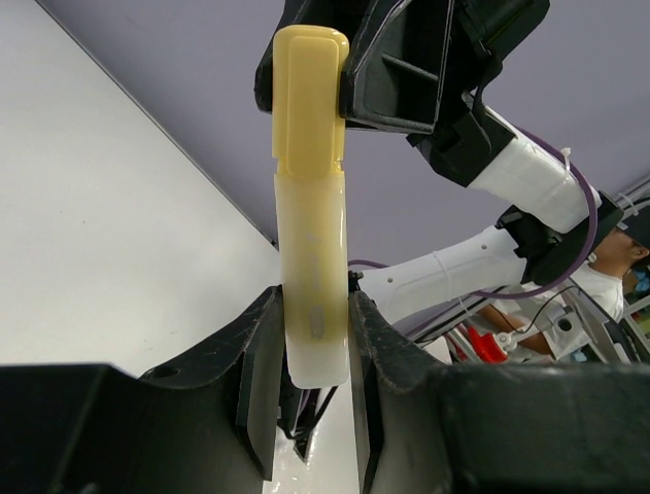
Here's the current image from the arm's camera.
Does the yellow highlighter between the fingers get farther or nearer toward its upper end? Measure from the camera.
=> nearer
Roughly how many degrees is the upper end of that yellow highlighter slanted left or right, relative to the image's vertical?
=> left by 3°
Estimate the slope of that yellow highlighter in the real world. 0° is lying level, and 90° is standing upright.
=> 38°
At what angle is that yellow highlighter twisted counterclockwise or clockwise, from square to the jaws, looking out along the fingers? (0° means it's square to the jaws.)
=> counterclockwise by 1°
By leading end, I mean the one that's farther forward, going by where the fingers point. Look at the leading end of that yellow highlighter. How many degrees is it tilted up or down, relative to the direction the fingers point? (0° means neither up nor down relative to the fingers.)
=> up by 58°
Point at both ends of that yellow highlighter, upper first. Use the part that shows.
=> (303, 25) and (319, 388)
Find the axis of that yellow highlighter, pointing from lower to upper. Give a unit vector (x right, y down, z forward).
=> [-0.03, -0.95, -0.30]
